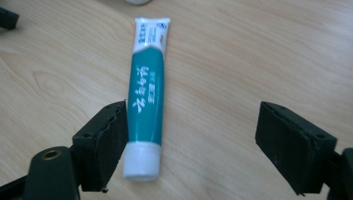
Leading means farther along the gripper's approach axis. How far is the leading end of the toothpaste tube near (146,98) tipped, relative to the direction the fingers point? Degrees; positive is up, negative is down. 40
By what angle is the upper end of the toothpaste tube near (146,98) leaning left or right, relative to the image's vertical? right by 3°
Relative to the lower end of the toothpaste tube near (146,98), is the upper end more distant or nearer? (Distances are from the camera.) more distant
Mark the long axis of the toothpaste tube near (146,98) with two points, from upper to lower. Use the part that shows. (151,16) and (141,181)
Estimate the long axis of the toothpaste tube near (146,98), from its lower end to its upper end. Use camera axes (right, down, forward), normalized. (-0.04, -0.85, 0.53)
